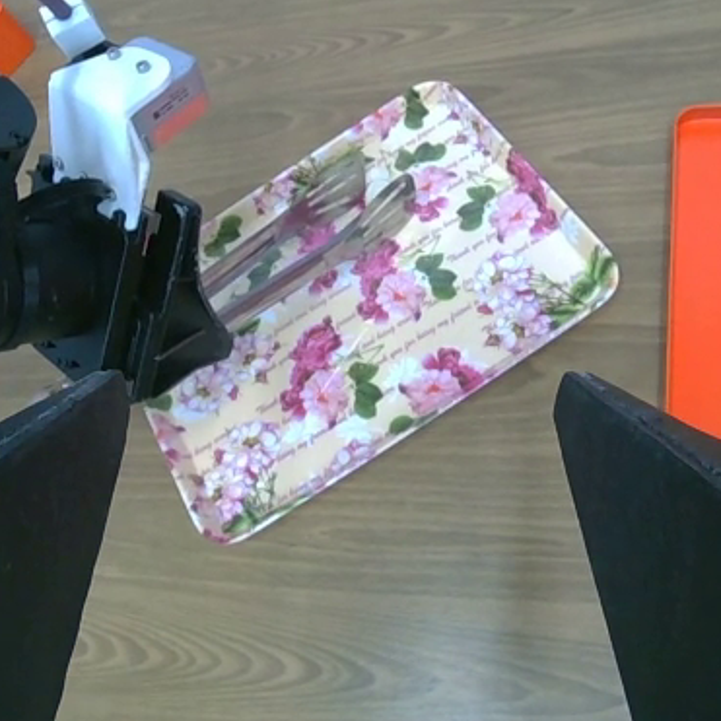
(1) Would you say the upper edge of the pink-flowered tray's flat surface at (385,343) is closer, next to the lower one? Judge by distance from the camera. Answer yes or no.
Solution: no
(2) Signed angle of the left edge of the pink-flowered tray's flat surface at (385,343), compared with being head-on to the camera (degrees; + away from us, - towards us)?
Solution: 14
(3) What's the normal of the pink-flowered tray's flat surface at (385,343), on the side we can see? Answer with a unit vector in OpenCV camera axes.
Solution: [-0.26, -0.34, -0.90]
